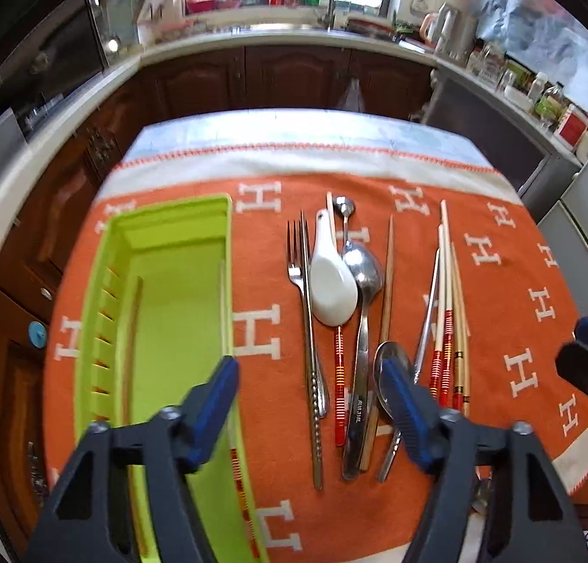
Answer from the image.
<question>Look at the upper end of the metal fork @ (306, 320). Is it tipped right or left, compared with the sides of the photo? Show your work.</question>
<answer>Ends: upper (286, 222); lower (328, 417)
Result: Left</answer>
